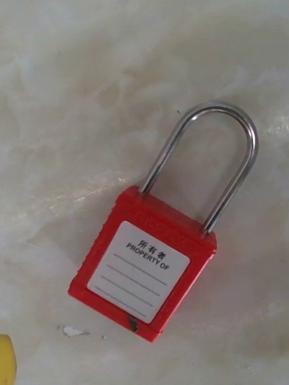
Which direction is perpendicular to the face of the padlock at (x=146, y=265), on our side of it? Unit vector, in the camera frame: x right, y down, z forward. x=-0.17, y=0.15, z=-0.97
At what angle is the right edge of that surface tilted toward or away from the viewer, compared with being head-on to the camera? toward the viewer by 10 deg
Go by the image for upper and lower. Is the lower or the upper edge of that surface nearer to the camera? the upper edge
